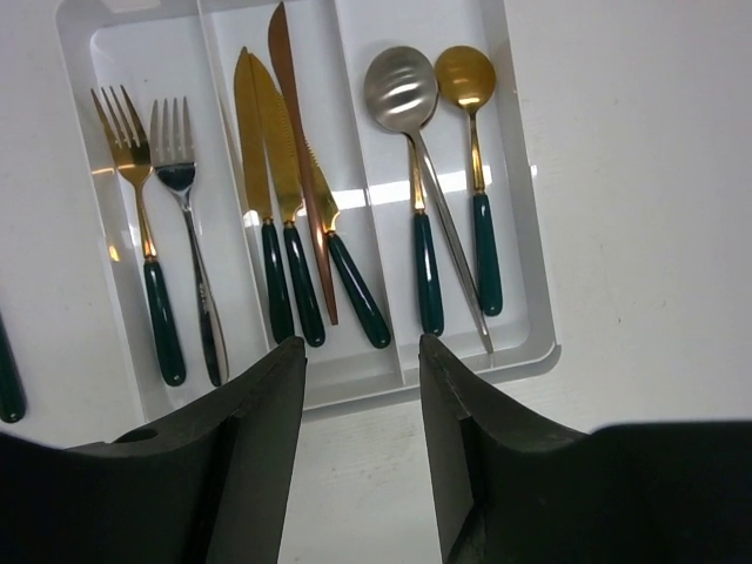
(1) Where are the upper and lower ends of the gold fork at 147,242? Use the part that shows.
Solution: 117,86 and 175,385
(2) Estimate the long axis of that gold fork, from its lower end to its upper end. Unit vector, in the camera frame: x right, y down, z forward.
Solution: [-0.17, -0.98, -0.05]
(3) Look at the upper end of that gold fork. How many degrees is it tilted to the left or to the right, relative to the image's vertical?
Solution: left by 11 degrees
